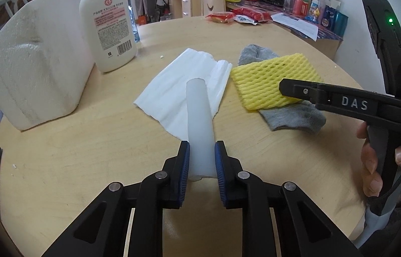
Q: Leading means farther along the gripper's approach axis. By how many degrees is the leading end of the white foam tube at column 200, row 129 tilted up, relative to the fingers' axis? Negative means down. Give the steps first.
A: Ends: upper column 197, row 78; lower column 203, row 180
Axis, lower to upper (right, down, forward): (-0.05, -0.87, 0.49)
Fingers: (0.00, -0.40, 0.92)
Result: 37
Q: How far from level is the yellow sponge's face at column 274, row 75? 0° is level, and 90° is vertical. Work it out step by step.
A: Normal (right, down, forward): (-0.15, -0.29, -0.95)
Up: (0.00, -0.56, -0.83)
Result: 20 degrees
